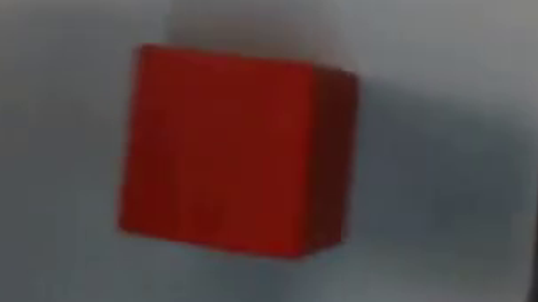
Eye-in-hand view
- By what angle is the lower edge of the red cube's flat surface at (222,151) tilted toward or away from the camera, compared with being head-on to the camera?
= Away by 1°
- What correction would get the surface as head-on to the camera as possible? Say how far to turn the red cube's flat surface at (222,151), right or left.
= Turn it right by 20°
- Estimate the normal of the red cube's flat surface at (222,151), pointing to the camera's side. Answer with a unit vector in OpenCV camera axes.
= x=-0.31, y=0.02, z=-0.95
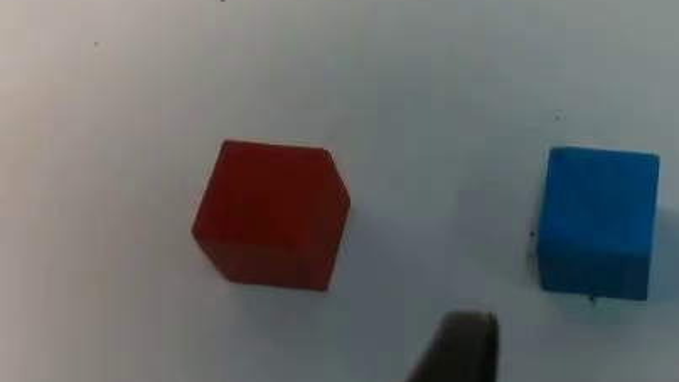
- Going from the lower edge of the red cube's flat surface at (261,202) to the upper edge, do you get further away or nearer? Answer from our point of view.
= Further away
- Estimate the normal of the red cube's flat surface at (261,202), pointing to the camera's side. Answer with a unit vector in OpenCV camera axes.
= x=-0.22, y=-0.48, z=-0.85
